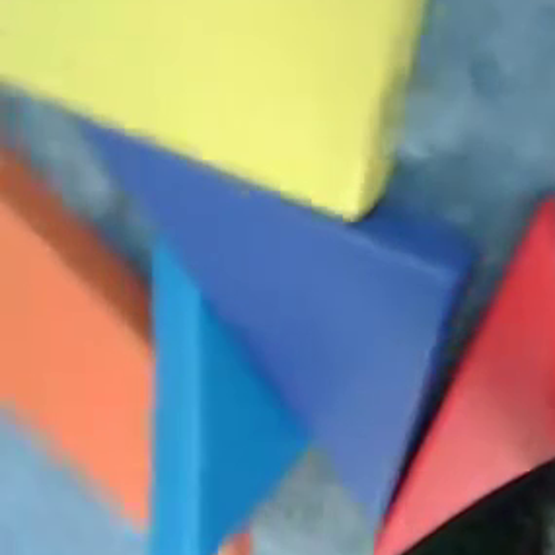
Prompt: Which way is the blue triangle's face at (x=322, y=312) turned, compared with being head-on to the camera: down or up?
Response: Down.

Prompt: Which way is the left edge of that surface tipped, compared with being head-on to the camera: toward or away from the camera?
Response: Away from the camera.

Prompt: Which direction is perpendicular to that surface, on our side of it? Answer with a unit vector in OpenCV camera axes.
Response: (-0.51, 0.54, -0.67)

